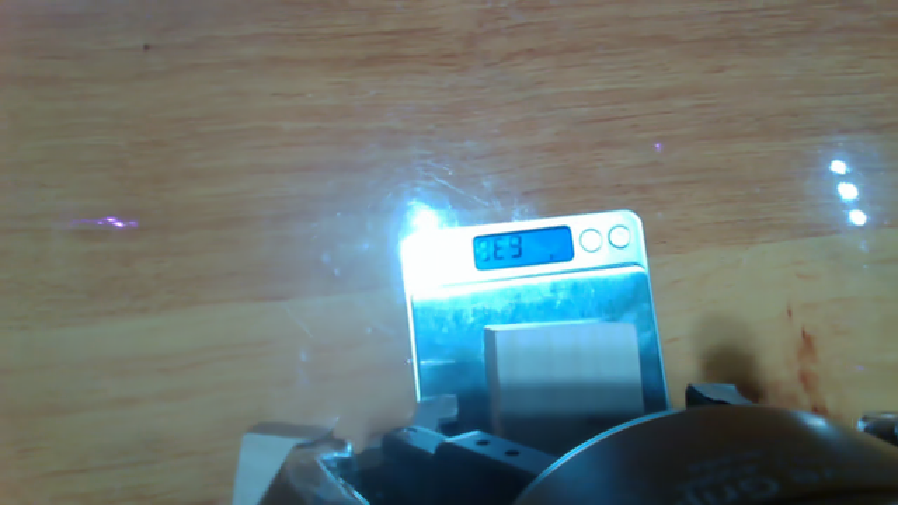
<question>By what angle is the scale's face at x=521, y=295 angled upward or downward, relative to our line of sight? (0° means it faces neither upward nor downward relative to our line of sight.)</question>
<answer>7° upward</answer>
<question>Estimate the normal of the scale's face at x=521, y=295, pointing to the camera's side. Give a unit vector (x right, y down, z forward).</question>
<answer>(-0.02, -0.19, -0.98)</answer>
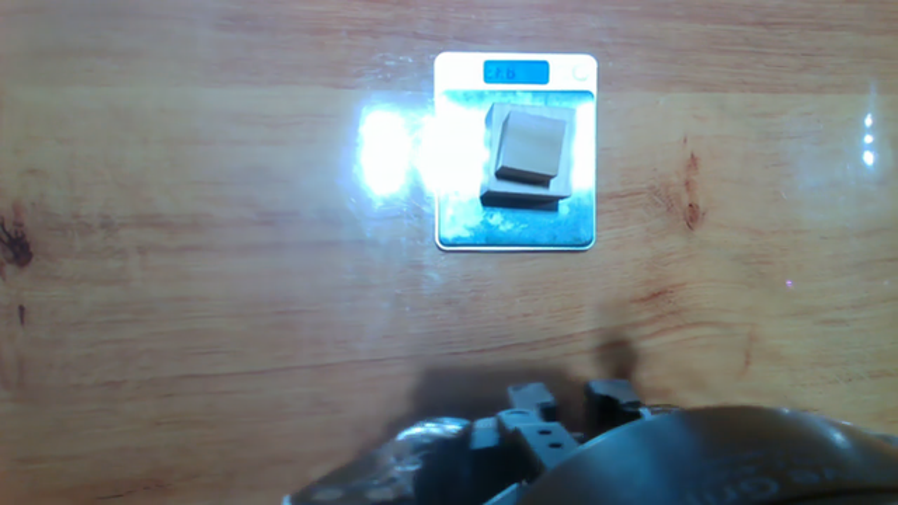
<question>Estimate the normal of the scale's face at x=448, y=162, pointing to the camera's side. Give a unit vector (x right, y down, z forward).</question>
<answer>(0.01, 0.00, -1.00)</answer>
